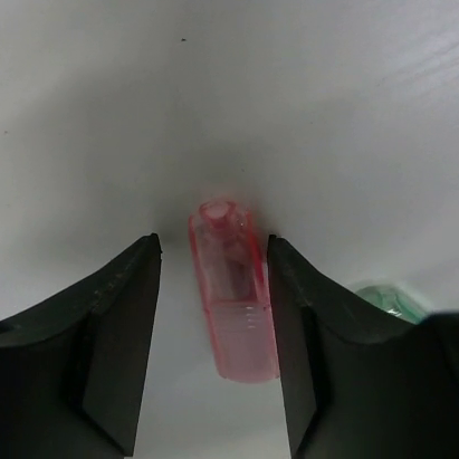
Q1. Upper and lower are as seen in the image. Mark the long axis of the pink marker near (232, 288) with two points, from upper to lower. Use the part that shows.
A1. (216, 200) and (249, 384)

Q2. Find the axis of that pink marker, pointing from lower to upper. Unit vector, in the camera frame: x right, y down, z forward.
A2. (-0.14, -0.82, -0.56)

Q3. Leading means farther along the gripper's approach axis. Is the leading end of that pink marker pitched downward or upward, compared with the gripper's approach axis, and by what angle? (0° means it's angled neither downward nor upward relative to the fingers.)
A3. 69 degrees up

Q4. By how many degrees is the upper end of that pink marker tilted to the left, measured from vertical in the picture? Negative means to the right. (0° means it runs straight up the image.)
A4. 10

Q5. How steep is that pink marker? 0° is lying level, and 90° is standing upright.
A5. 3 degrees

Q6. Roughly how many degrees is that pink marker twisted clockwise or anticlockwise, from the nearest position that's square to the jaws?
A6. 8 degrees anticlockwise

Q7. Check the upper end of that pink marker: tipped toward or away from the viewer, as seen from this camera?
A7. Toward

